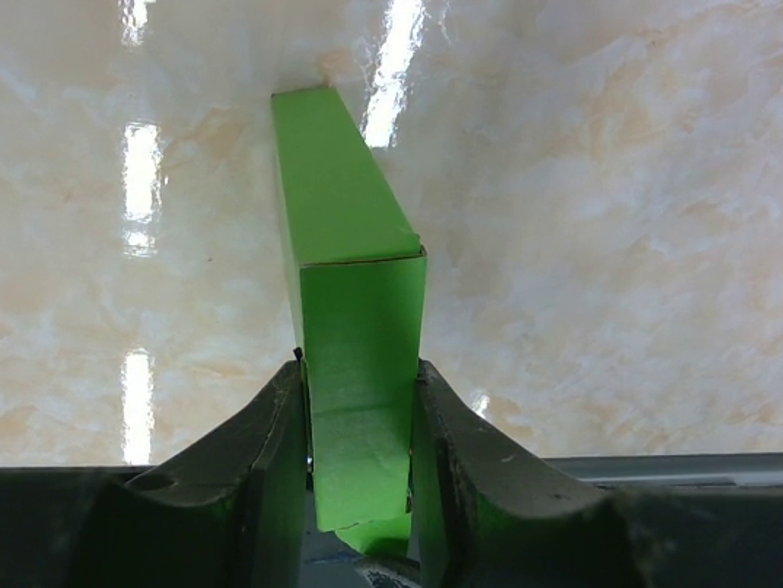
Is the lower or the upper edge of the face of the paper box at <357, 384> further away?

Lower.

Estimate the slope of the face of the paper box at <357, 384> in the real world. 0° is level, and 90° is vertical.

3 deg.

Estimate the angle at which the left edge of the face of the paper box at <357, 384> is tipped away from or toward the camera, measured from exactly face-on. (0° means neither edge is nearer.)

Toward by 13 deg.

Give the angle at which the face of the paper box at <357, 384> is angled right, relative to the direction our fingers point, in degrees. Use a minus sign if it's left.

11

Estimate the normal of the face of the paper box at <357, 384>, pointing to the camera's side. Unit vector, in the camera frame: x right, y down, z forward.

x=0.22, y=0.55, z=-0.80

